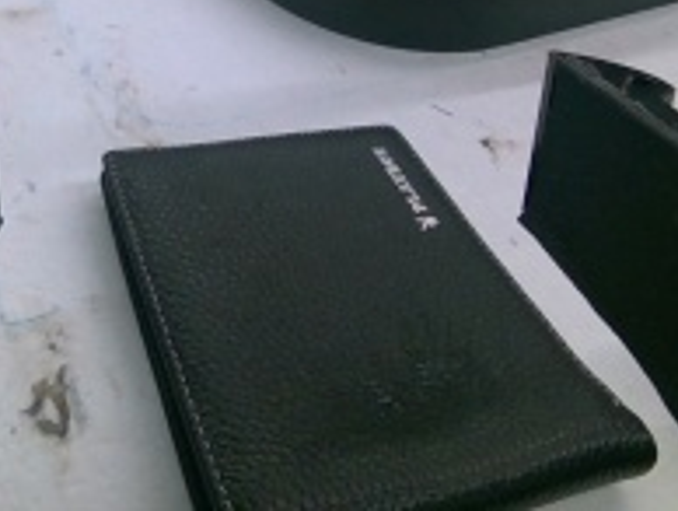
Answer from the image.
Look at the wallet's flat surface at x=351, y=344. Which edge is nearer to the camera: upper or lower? Lower
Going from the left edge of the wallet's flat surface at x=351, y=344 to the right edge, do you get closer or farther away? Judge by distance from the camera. Farther away
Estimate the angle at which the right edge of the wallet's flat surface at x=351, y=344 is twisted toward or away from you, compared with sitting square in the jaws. Away by 4 degrees
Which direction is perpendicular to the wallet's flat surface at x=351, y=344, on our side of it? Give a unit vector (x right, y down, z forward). x=0.20, y=-0.63, z=-0.75
